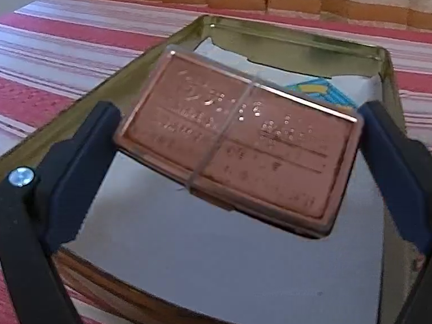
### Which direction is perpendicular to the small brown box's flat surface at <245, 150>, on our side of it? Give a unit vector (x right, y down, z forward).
(-0.07, -0.23, -0.97)

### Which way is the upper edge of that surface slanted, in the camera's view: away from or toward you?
Away from me.

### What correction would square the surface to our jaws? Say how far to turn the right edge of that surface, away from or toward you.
Turn it 2 deg away from me.

